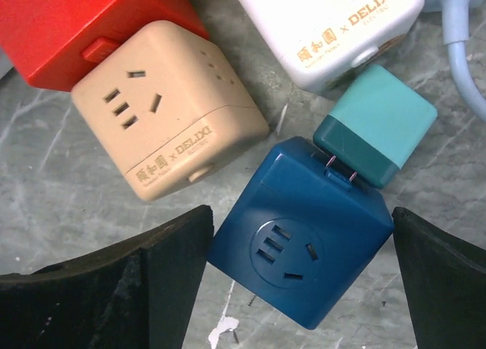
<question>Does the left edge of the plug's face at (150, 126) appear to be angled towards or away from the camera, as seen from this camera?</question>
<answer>Away</answer>
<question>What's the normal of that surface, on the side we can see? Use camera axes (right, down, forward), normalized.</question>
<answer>(-0.35, 0.18, -0.92)</answer>
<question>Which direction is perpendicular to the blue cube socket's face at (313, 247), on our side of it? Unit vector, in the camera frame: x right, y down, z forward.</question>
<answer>(-0.29, 0.14, -0.95)</answer>
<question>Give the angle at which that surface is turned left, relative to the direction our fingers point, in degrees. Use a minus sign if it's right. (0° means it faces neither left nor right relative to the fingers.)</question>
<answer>5</answer>
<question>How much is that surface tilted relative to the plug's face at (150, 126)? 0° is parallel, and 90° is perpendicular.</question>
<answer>5 degrees</answer>
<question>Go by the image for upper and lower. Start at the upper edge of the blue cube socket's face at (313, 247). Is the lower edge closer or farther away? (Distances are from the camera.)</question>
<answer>Farther away</answer>
